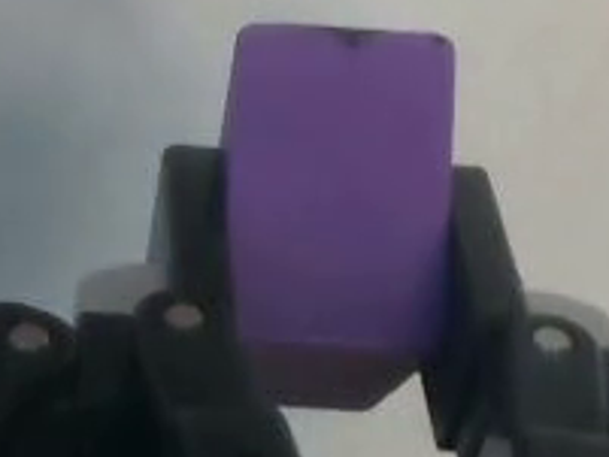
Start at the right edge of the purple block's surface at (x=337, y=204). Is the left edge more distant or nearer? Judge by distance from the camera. Nearer
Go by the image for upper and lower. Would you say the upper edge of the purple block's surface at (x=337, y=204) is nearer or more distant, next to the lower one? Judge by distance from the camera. More distant
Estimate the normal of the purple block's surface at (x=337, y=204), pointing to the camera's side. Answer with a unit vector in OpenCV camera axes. (0.13, -0.33, -0.93)
